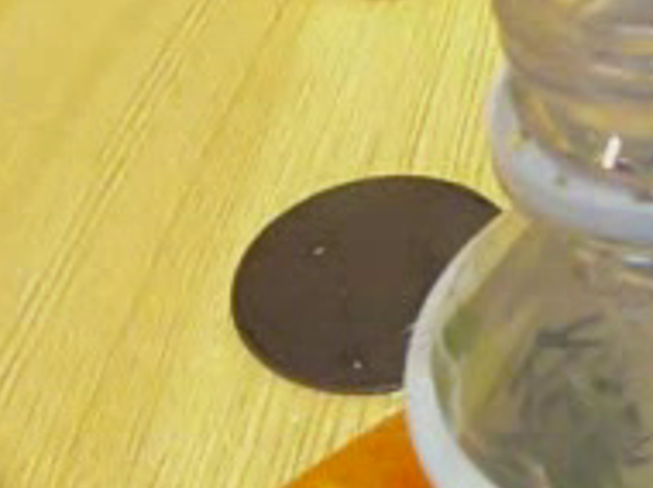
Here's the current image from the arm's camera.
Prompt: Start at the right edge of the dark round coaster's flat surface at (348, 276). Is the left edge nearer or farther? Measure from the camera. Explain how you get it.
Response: Normal (right, down, forward): (-0.27, -0.68, -0.68)
Result: Farther.

